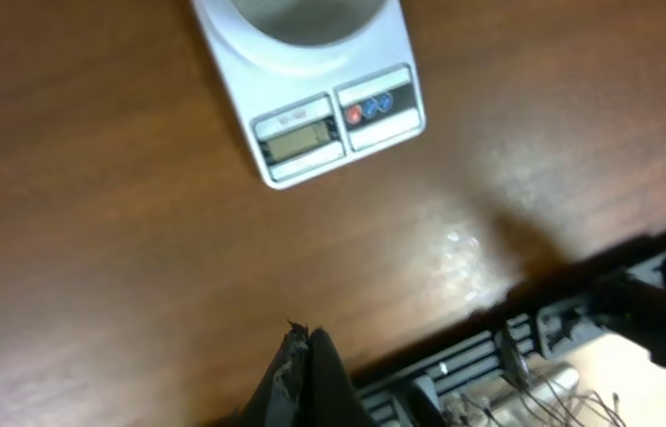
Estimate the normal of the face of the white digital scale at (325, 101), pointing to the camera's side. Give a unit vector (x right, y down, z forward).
[0.28, 0.31, -0.91]

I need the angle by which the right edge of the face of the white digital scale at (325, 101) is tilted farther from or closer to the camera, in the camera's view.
farther from the camera by 16°

